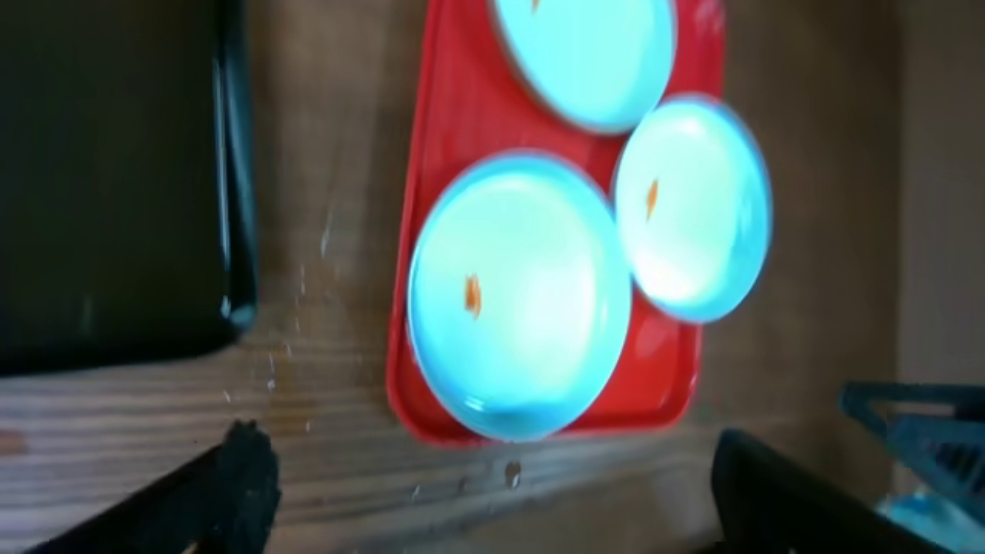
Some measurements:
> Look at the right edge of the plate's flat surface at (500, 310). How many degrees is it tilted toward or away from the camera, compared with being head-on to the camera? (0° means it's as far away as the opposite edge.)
away from the camera by 35°
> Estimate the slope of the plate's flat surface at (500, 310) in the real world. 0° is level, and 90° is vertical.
1°
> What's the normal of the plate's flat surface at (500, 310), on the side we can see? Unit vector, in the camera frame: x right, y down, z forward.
(0.56, 0.02, -0.83)
